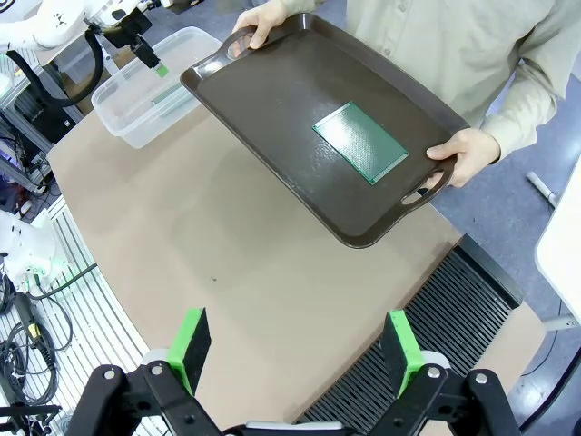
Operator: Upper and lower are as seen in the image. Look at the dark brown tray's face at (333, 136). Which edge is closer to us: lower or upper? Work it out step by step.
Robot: Normal (right, down, forward): (-0.02, -0.36, -0.93)
Result: lower
